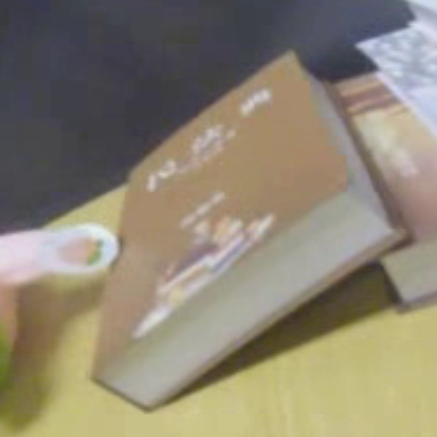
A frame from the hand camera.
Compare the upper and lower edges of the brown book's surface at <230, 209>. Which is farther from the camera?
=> The upper edge.
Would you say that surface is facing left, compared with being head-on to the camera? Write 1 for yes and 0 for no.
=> 1
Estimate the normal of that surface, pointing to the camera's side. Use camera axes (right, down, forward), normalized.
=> (-0.72, -0.60, -0.34)
